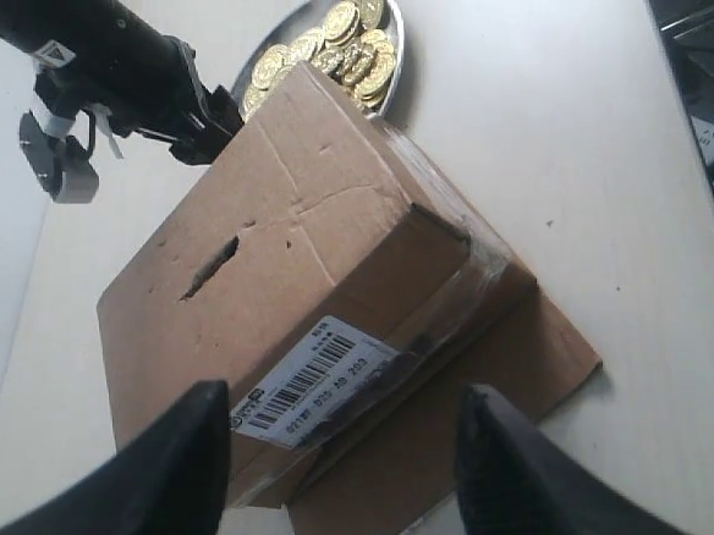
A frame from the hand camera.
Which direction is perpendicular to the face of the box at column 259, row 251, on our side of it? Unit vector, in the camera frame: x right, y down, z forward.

(-0.62, -0.34, -0.71)

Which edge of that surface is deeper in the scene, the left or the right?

left

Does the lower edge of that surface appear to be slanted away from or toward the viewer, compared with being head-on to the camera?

toward

